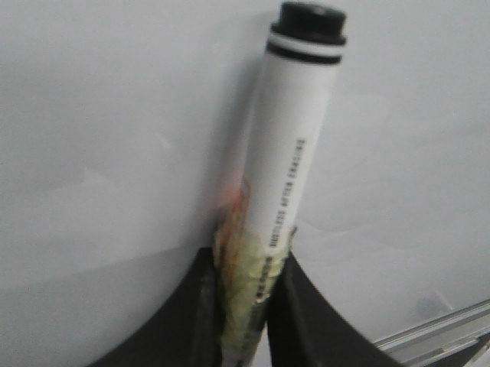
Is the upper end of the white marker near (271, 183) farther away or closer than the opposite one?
closer
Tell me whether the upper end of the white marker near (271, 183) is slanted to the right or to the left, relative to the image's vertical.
right
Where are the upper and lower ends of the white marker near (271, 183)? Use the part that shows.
(319, 5) and (224, 366)
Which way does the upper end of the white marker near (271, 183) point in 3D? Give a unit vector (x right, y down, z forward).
(0.20, -0.88, -0.44)
